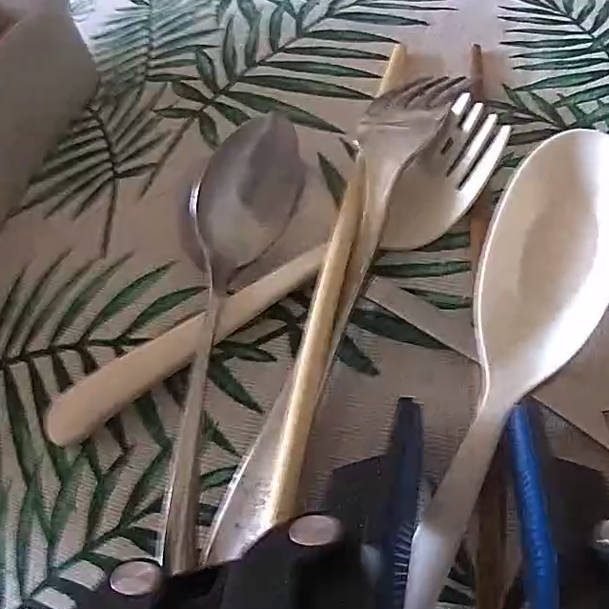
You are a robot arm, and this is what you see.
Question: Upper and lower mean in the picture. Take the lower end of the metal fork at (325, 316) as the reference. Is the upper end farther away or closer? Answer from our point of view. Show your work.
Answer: Ends: upper (424, 61); lower (243, 576)
Axis, lower to upper (right, down, forward): [0.34, -0.89, 0.31]
Result: farther away

